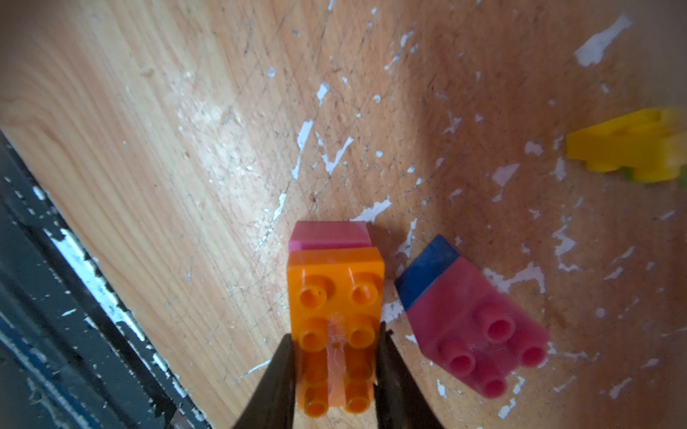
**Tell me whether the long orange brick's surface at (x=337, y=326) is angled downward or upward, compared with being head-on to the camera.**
down

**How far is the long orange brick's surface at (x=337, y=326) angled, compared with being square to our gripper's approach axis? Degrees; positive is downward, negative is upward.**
-14

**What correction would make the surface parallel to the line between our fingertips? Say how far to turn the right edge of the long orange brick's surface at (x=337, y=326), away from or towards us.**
turn it 3° towards us

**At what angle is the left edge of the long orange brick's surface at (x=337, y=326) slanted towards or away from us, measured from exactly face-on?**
4° towards

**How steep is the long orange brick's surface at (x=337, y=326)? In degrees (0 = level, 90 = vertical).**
6°

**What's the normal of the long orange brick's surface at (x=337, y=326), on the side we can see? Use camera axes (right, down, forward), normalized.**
[0.08, 0.23, -0.97]

